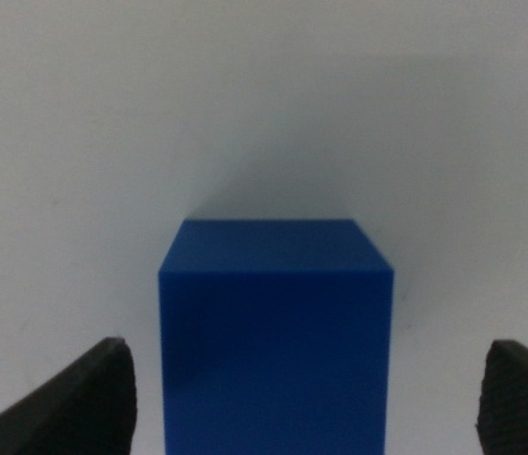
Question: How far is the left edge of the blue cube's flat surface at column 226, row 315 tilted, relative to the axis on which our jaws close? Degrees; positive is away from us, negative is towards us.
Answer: -4

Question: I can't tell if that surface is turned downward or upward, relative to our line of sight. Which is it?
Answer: down

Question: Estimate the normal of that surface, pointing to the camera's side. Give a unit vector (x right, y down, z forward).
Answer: x=0.04, y=0.21, z=-0.98

